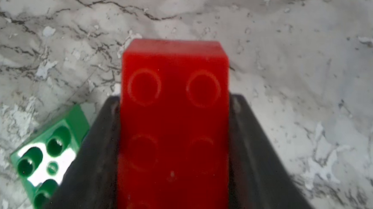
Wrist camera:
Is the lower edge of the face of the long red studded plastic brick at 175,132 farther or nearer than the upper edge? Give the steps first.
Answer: Normal (right, down, forward): (0.06, 0.34, -0.94)
Result: farther
